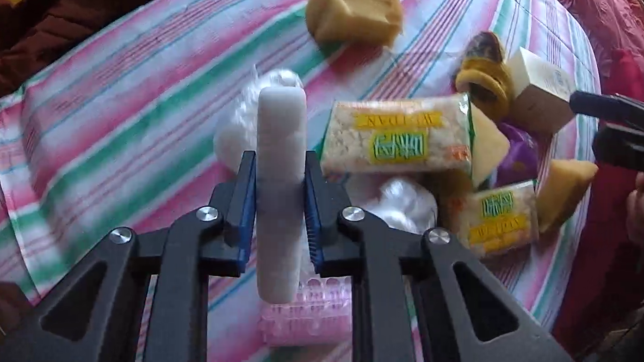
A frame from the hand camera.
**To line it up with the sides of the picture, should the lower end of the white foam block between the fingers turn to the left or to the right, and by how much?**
turn it 1 degree right

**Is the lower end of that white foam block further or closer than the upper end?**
further

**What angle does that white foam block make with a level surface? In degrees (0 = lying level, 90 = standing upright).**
34 degrees

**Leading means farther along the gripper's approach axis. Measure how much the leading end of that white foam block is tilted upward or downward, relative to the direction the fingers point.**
74 degrees up

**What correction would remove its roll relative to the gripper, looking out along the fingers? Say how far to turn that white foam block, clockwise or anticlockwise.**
turn it 1 degree anticlockwise

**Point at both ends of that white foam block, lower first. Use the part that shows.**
(277, 303) and (282, 86)

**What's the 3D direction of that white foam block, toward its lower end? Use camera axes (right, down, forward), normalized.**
x=-0.04, y=0.95, z=0.32

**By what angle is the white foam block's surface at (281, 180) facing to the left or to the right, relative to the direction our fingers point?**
1 degree left

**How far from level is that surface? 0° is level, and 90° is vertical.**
34 degrees

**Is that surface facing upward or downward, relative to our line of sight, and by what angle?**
18 degrees down

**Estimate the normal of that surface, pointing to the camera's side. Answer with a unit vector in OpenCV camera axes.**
x=0.15, y=0.31, z=-0.94

